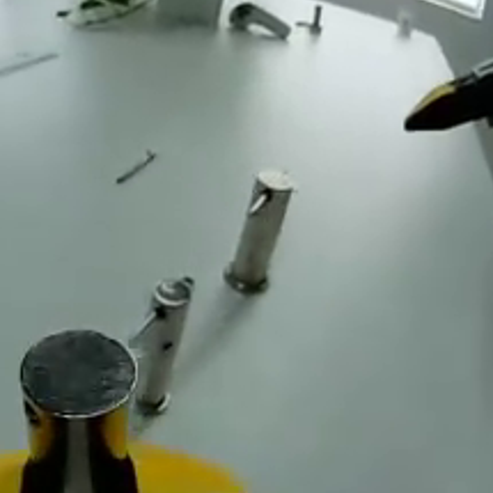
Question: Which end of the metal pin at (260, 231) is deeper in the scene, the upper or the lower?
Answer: lower

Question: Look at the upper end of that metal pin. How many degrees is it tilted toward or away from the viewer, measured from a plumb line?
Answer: 2° toward

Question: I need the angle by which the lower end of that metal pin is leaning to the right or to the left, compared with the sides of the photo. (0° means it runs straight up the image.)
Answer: 16° left

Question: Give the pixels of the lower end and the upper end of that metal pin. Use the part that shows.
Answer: (241, 292) and (276, 170)

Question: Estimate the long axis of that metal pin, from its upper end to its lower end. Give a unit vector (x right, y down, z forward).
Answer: x=-0.22, y=0.78, z=0.58

